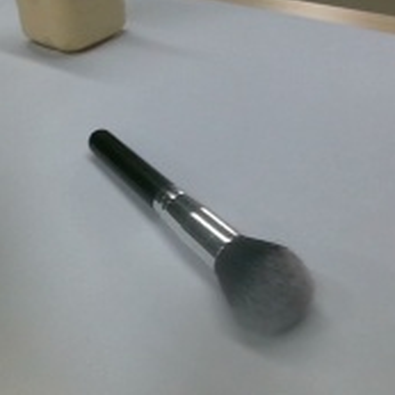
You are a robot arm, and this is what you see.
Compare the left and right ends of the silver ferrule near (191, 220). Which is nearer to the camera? The right end.
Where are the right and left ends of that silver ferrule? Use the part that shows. (225, 249) and (158, 192)
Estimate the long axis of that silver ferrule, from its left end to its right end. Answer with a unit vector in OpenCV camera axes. [0.61, 0.48, -0.63]
